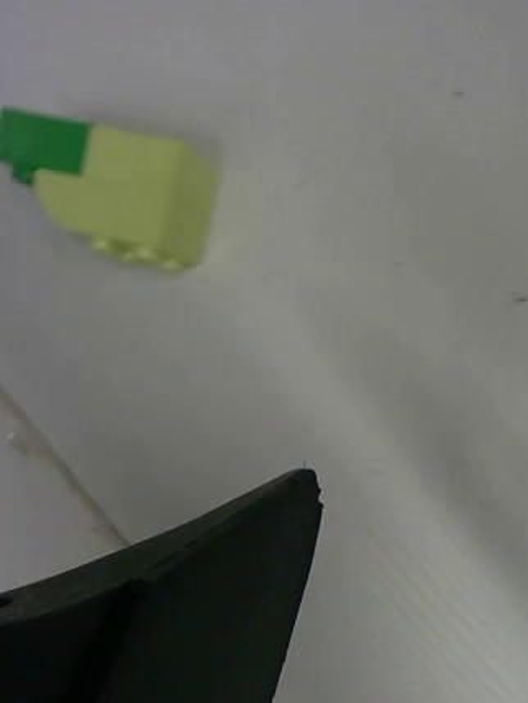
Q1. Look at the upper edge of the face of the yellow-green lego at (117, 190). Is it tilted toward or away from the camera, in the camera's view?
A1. Away

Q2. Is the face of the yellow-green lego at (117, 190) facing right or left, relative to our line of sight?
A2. Left

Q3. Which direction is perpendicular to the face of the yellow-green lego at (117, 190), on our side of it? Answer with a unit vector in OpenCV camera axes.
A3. x=-0.35, y=-0.09, z=-0.93

